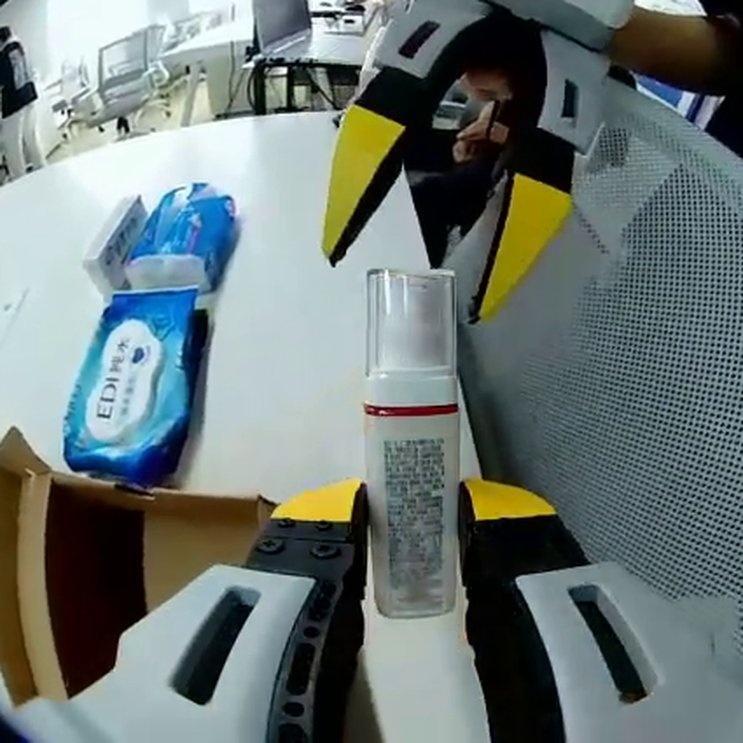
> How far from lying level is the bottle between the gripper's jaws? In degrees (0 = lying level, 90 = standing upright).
33°.
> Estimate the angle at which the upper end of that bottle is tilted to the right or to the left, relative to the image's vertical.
0°.
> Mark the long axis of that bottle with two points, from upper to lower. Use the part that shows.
(412, 269) and (412, 616)
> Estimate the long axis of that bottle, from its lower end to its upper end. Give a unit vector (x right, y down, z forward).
x=0.00, y=-1.00, z=-0.06
